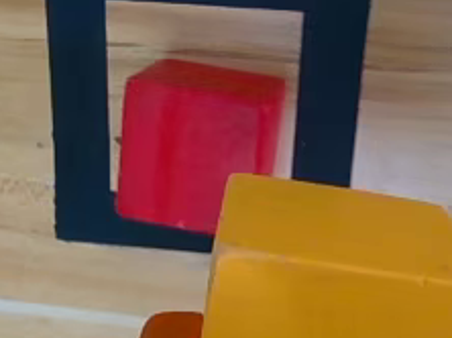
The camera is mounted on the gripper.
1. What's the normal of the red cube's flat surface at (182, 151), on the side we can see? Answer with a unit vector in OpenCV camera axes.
x=-0.27, y=0.27, z=-0.92
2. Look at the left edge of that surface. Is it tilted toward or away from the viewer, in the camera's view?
away
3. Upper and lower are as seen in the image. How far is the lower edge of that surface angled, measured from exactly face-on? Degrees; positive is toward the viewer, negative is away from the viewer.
-15
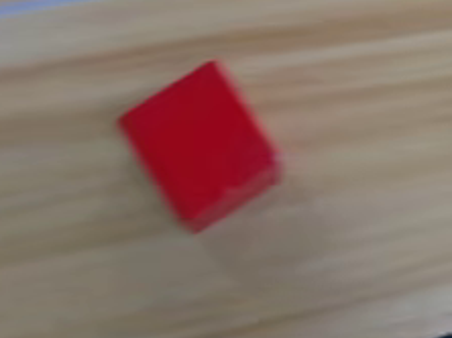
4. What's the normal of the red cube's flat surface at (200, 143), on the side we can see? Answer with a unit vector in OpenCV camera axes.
x=-0.09, y=-0.17, z=-0.98
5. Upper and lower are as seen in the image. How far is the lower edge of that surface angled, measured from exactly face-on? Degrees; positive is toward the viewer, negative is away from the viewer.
12
